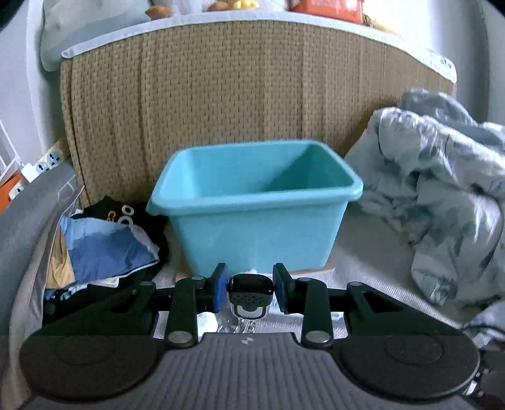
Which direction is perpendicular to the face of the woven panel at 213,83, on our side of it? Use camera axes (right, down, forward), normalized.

(0.20, 0.42, -0.88)

